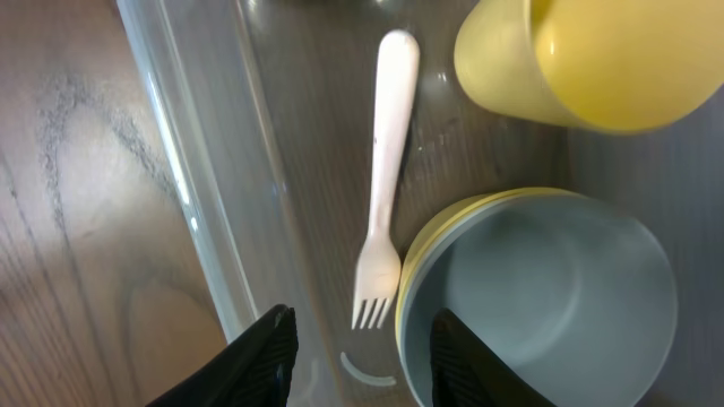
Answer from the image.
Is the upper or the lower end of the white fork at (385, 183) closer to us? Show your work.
Ends: lower (371, 330); upper (399, 30)
Axis, upper to lower (right, down, forward): (-0.08, 0.98, 0.18)
Result: Upper
